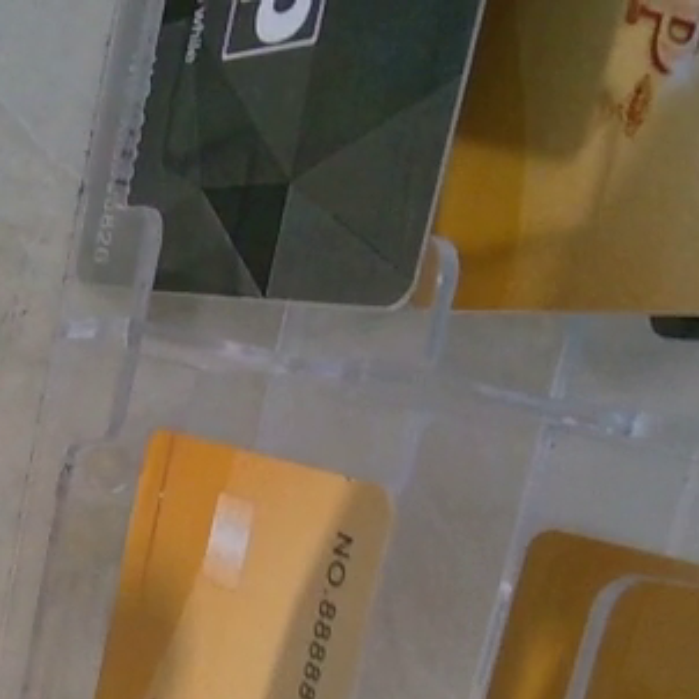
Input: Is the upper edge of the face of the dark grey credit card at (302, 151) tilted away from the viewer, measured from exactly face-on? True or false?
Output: True.
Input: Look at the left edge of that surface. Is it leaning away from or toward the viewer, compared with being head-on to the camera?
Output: Away.
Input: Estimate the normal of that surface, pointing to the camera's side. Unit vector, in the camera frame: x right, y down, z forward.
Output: (-0.58, -0.20, -0.79)
